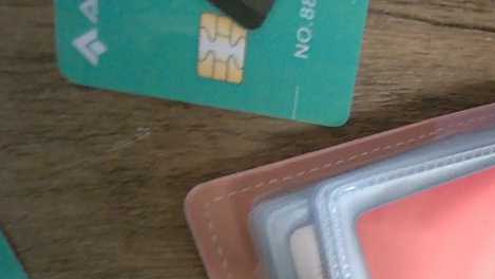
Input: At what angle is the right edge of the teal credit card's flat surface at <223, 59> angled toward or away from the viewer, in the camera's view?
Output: away from the viewer by 6 degrees
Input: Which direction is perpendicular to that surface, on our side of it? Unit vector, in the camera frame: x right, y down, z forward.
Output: [0.15, 0.10, -0.98]
